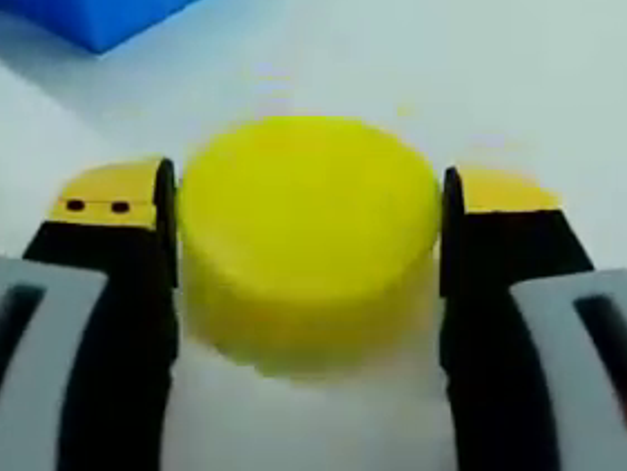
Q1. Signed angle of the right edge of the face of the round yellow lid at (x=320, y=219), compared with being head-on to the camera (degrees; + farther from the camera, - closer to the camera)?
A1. 4

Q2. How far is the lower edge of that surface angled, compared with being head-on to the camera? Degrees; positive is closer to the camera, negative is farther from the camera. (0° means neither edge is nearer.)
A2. 35

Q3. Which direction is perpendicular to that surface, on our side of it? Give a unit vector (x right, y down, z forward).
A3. x=0.04, y=-0.54, z=-0.84

